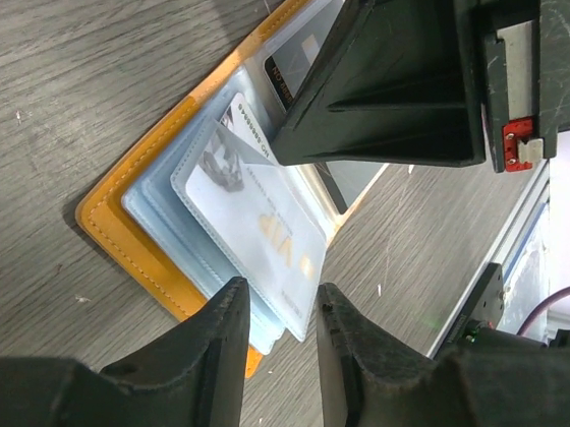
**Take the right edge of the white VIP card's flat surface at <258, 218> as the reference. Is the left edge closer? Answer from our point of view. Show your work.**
Normal (right, down, forward): [0.81, -0.10, -0.57]
Result: Yes

